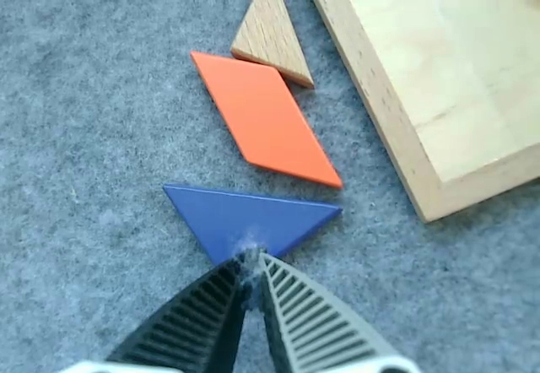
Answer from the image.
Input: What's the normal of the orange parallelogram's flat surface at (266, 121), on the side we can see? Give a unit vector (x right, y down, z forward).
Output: [-0.19, -0.12, -0.97]
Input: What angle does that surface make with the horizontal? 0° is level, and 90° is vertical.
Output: 1°
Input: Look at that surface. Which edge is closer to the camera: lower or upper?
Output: lower
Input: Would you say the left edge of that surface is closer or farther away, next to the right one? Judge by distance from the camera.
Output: farther away
